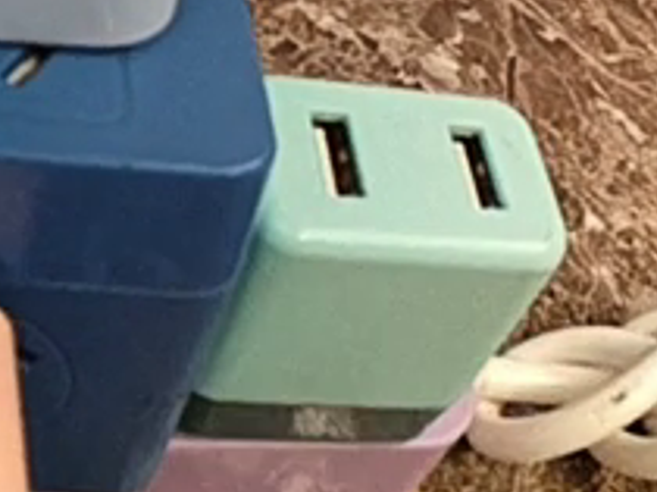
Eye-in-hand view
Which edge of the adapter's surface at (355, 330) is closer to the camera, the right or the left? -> Left.
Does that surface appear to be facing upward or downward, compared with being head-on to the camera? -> Down.
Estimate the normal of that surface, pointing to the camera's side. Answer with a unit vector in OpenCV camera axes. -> x=0.17, y=0.73, z=-0.66
